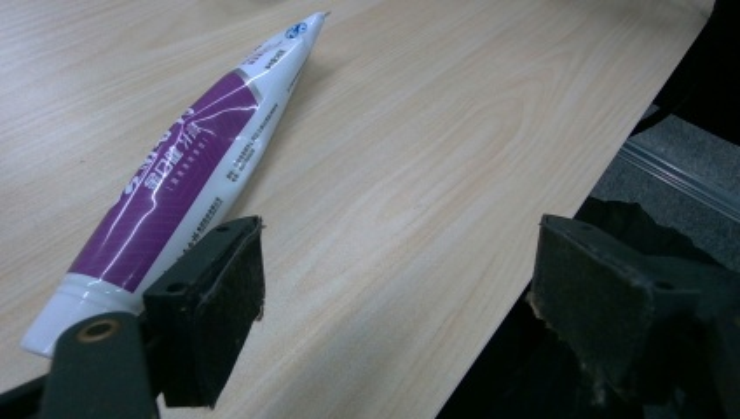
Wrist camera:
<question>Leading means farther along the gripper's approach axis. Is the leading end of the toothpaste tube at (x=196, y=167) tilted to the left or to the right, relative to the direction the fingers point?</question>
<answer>Right.</answer>
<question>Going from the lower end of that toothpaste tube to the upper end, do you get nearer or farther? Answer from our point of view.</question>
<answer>Farther.</answer>
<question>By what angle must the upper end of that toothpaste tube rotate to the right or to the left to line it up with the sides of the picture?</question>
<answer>Turn it left by 39°.</answer>
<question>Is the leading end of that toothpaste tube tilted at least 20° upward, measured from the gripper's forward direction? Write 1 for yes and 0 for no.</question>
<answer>1</answer>
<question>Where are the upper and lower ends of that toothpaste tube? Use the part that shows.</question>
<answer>(x=322, y=12) and (x=45, y=356)</answer>
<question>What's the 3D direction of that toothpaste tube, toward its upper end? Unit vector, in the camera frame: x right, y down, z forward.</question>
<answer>x=0.33, y=-0.77, z=0.54</answer>
